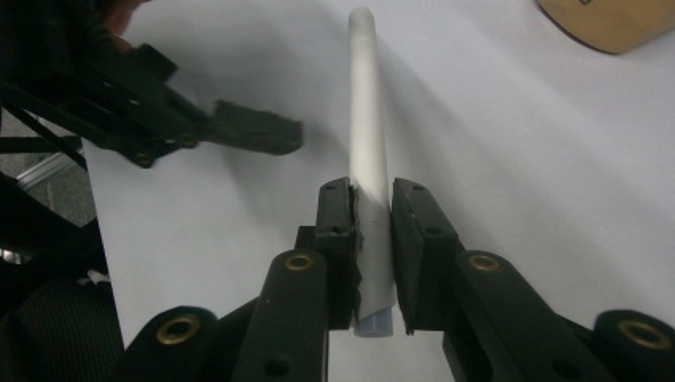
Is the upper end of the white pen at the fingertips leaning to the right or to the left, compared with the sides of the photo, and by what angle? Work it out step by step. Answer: Ends: upper x=361, y=8; lower x=376, y=336
Result: 3 deg left
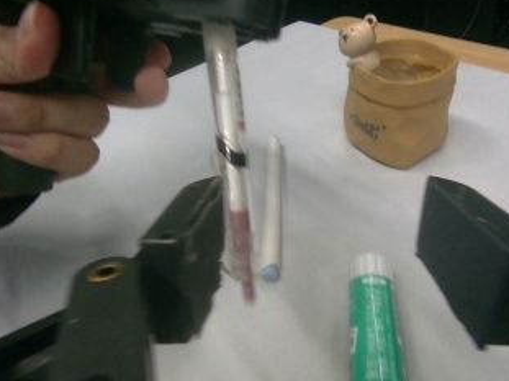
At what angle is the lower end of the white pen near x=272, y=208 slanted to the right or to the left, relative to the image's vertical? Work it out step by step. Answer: Ends: lower x=269, y=282; upper x=275, y=136
Result: 2 deg left
